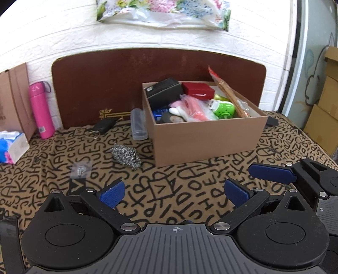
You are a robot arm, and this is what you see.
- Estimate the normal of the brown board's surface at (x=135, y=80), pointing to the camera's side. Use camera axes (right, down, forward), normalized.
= [0.25, 0.53, -0.81]
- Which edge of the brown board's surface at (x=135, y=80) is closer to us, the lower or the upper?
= Upper
